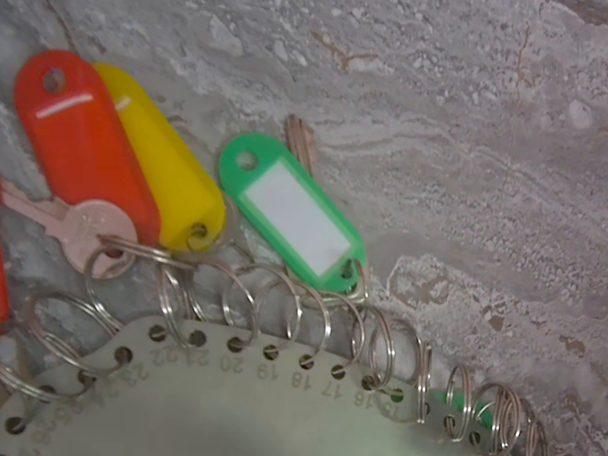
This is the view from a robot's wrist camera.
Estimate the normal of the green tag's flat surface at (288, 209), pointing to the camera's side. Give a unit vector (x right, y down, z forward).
[0.08, -0.36, -0.93]
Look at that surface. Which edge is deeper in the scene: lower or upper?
Upper
